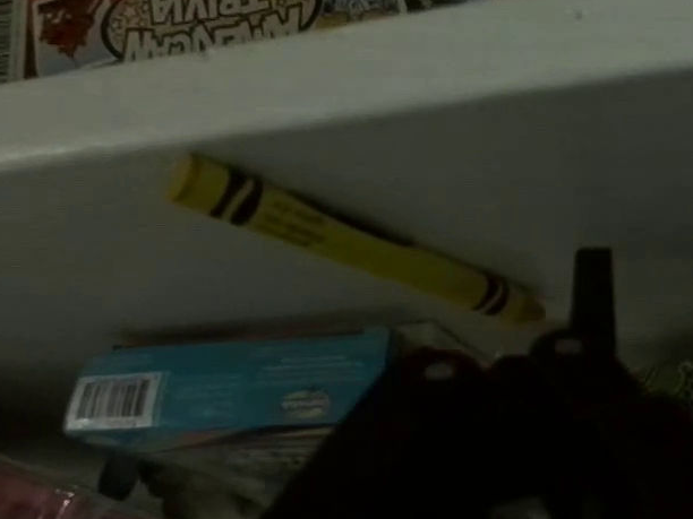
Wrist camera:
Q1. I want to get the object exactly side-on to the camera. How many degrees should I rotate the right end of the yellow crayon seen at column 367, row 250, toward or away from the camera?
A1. Turn it toward the camera by 31 degrees

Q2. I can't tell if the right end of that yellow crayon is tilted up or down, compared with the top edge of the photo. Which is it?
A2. Down

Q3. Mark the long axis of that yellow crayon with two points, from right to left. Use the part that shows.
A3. column 543, row 318 and column 173, row 175

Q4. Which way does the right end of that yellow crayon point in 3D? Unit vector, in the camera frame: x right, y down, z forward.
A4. [0.81, 0.32, 0.48]

